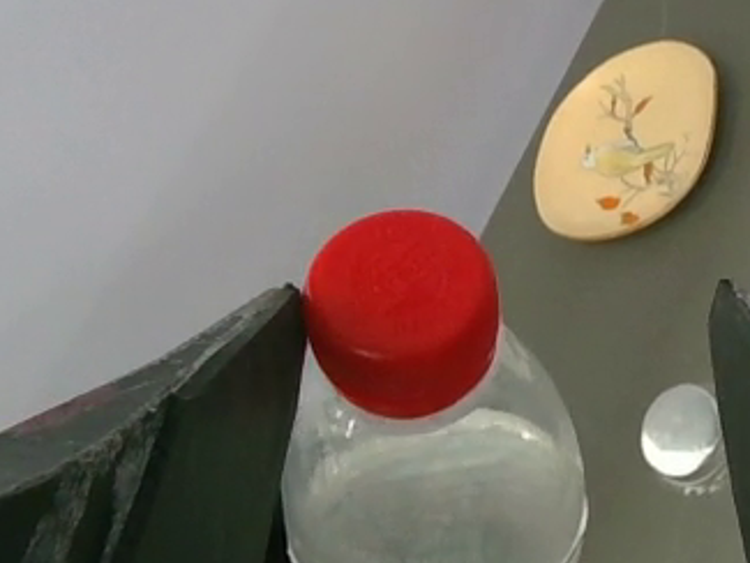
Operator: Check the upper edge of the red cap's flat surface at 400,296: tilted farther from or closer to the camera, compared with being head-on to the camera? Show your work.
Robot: Normal (right, down, forward): (-0.13, -0.53, -0.84)
Result: farther
